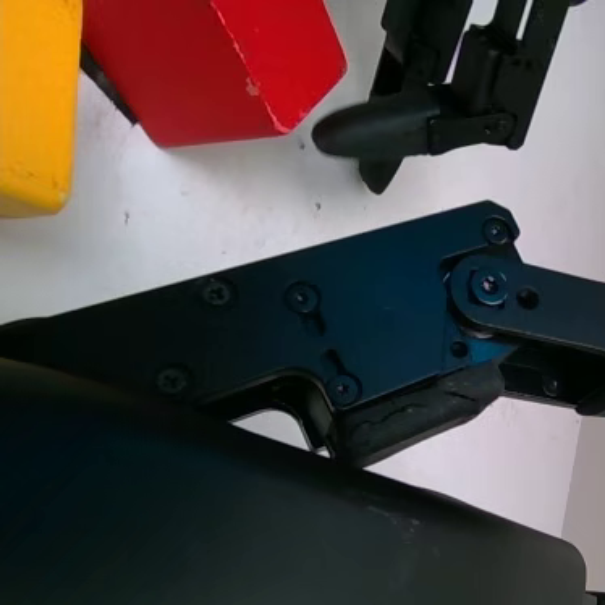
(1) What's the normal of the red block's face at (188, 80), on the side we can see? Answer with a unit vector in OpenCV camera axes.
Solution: [-0.47, 0.68, -0.57]
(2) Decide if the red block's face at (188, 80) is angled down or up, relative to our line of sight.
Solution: down
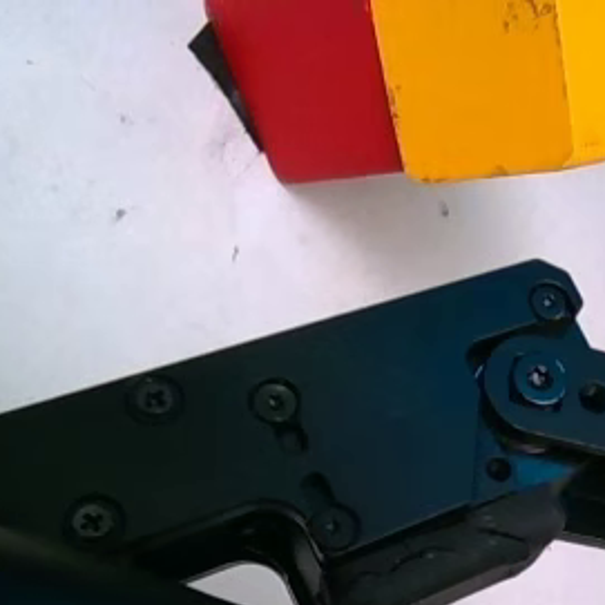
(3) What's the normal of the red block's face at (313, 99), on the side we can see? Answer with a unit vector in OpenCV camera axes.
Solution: [-0.62, 0.49, -0.60]
